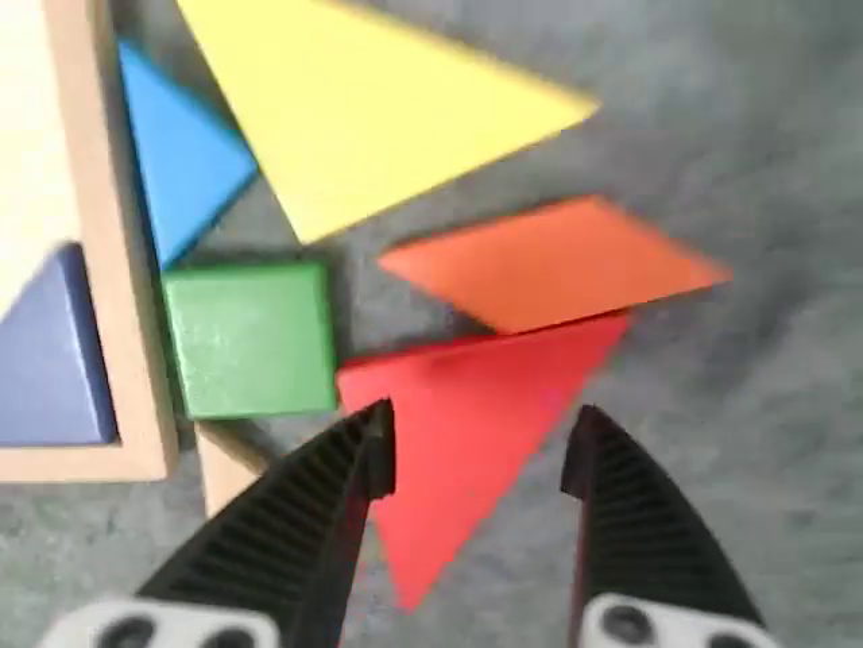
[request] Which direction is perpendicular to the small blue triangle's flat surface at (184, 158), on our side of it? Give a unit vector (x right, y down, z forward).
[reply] [-0.03, 0.28, -0.96]
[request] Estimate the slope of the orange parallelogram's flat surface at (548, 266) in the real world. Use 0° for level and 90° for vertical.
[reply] 2°
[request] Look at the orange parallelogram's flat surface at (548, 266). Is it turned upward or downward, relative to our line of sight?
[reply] down
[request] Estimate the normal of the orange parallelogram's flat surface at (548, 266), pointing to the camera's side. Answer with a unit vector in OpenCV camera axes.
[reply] [-0.04, 0.26, -0.97]
